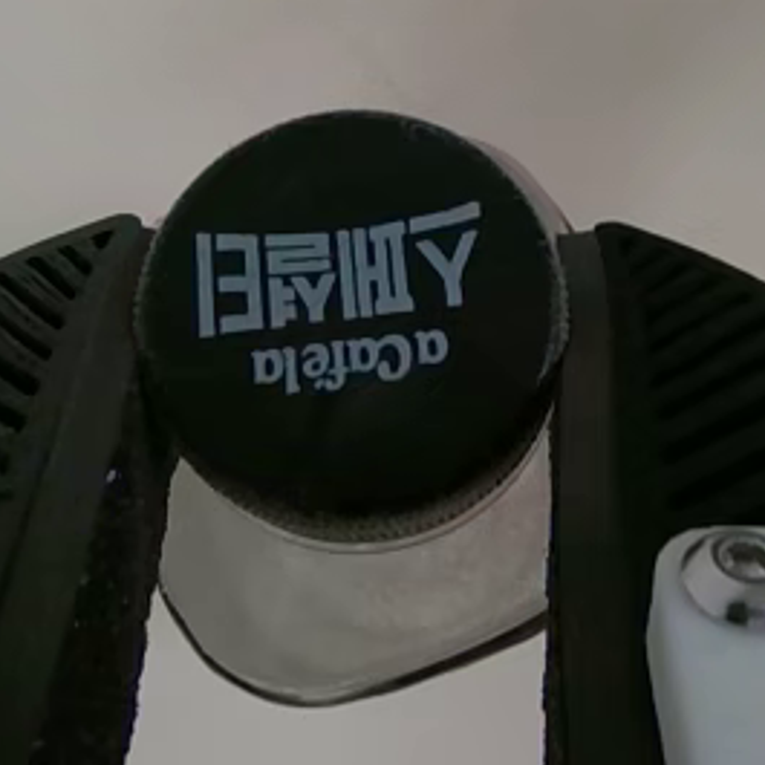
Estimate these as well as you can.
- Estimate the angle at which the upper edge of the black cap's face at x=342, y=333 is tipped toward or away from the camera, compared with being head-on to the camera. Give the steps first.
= Normal (right, down, forward): x=-0.07, y=-0.23, z=-0.97
Result: Away from the camera by 16°.
